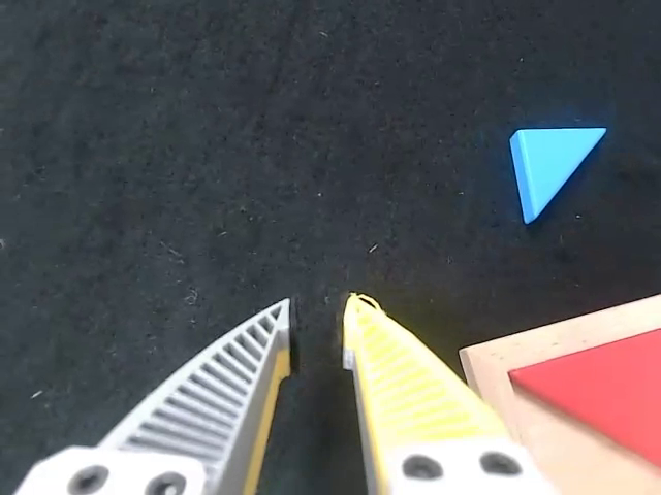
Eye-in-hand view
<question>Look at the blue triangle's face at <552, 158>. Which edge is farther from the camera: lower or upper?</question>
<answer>The upper edge.</answer>
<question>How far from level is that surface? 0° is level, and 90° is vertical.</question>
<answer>3 deg.</answer>
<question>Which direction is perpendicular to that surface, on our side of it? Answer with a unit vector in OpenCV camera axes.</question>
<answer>(0.00, -0.25, -0.97)</answer>
